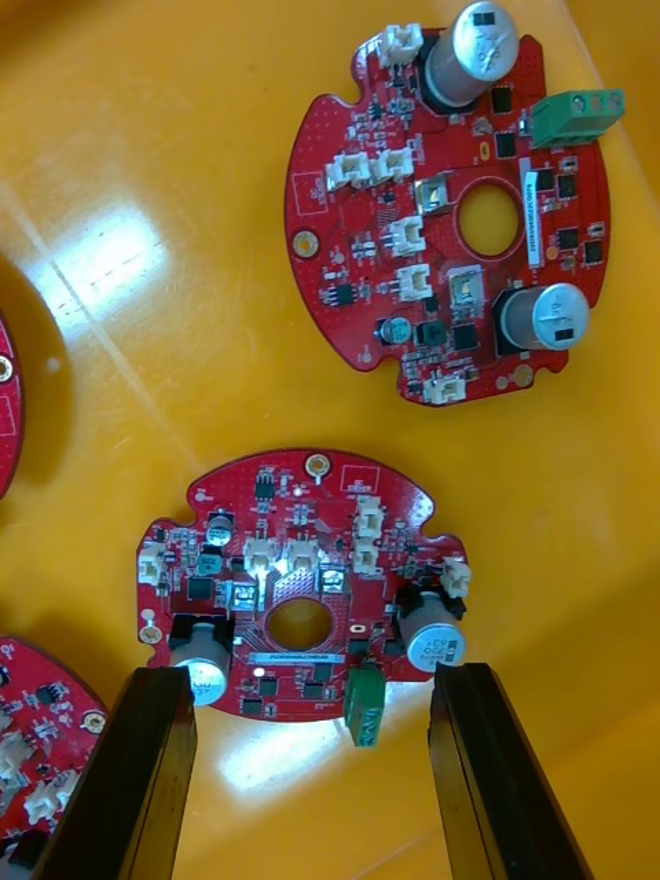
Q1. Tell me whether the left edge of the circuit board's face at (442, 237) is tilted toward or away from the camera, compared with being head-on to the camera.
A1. Toward.

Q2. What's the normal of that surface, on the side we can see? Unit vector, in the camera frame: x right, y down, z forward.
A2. x=0.26, y=0.17, z=-0.95

